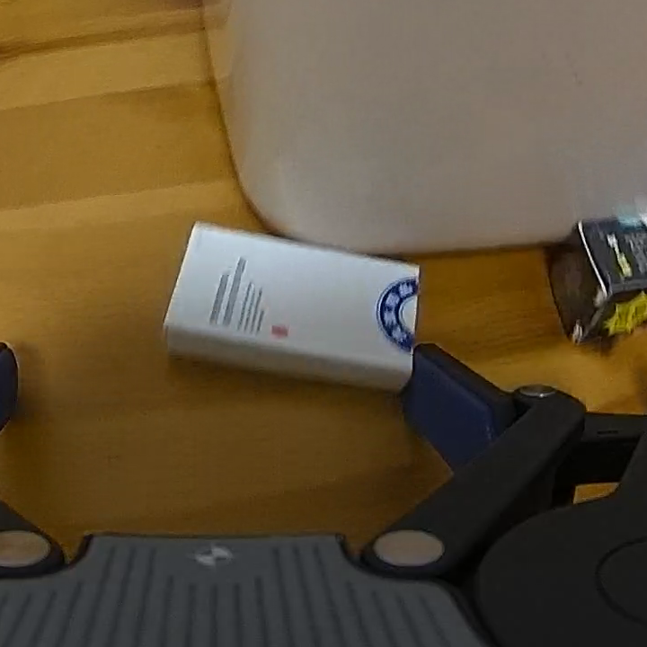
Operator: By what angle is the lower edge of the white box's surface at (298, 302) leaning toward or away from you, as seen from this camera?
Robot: toward me by 28°
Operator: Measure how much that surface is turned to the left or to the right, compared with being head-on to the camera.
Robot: to the right by 6°
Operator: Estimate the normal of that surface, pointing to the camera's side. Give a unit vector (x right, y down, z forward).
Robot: (0.13, -0.45, -0.89)
